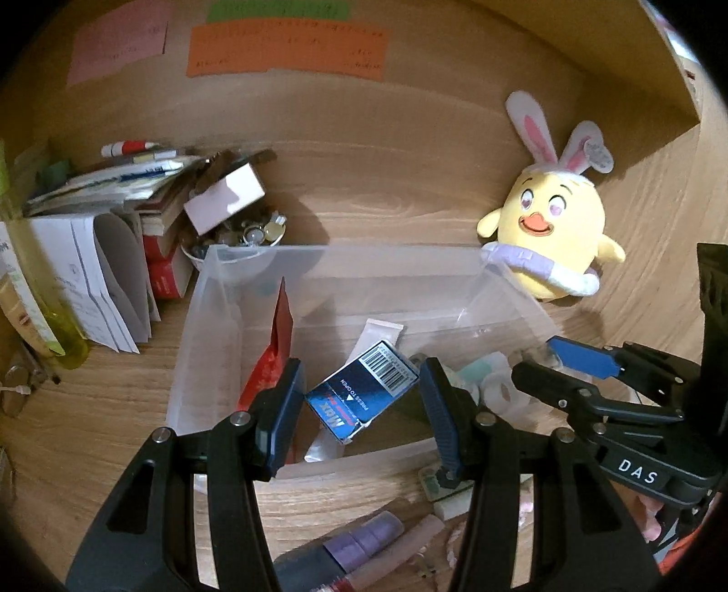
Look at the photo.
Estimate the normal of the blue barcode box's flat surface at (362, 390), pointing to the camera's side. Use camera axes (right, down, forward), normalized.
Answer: [0.08, -0.61, -0.79]
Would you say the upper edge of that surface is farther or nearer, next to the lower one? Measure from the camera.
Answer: Farther
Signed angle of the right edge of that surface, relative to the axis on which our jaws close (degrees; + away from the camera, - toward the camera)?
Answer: 4
